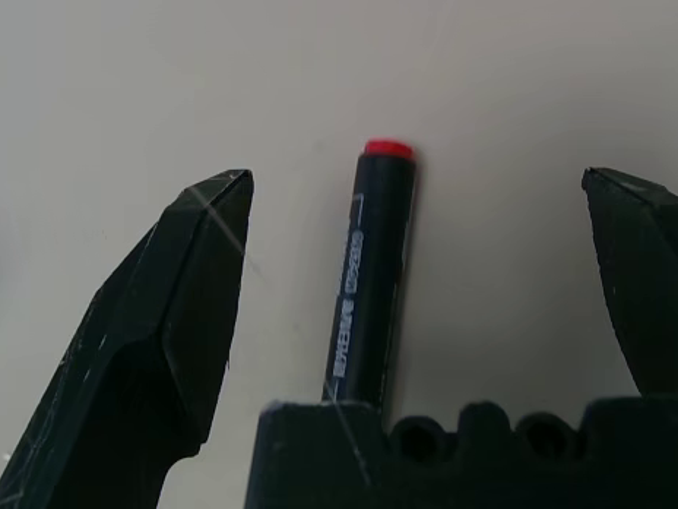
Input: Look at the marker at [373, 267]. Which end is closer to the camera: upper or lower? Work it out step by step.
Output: Ends: upper [391, 140]; lower [352, 404]
Axis, lower to upper (right, down, forward): x=0.16, y=-0.97, z=0.19
Result: lower
